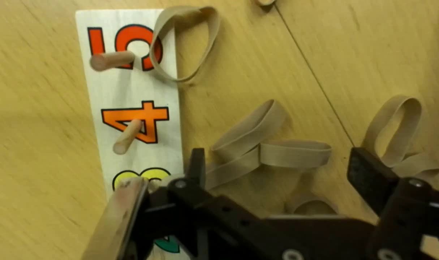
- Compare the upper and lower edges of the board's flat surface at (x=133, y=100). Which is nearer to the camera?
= the upper edge
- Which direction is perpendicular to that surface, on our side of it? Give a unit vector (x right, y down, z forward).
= [0.04, 0.30, -0.95]
